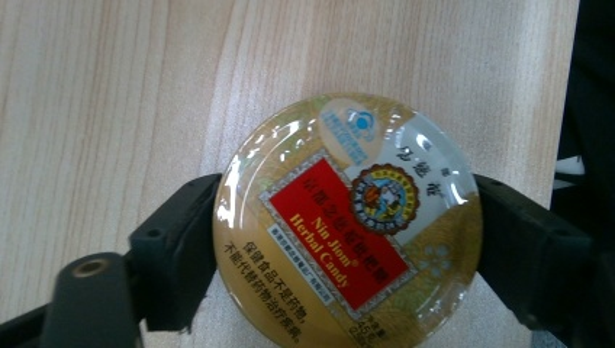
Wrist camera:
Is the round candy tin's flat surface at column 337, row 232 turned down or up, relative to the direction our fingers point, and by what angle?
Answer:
19° up
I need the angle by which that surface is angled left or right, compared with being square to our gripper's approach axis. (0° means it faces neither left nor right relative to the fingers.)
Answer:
1° right
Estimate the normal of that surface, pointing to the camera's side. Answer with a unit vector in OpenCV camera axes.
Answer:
x=0.02, y=-0.02, z=-1.00
